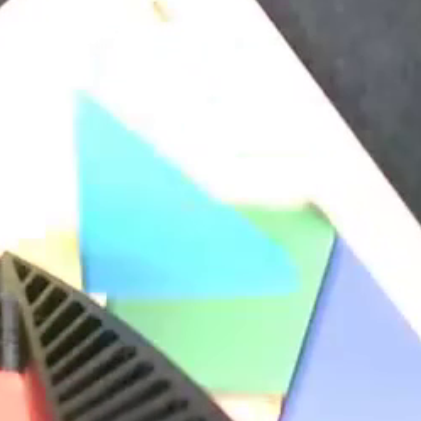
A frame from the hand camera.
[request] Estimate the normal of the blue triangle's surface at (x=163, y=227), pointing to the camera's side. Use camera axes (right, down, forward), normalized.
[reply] (0.19, 0.44, -0.88)
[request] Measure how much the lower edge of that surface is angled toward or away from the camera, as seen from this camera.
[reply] 28 degrees away
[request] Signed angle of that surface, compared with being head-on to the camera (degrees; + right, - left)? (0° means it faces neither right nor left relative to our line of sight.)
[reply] 9
